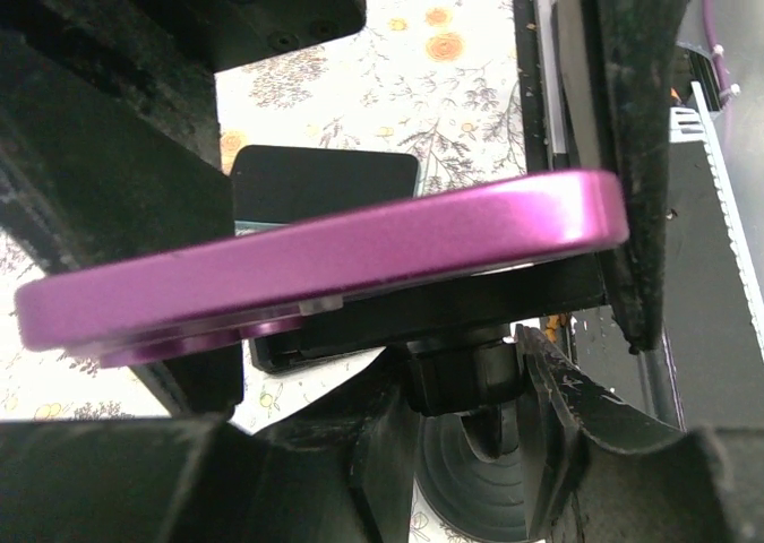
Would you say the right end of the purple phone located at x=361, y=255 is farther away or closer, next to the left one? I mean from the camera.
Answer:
closer
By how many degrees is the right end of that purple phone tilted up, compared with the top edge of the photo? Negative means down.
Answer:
13
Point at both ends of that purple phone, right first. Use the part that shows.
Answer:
x=622, y=197 and x=20, y=332
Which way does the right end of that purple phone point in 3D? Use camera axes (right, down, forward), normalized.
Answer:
x=0.93, y=-0.21, z=-0.31
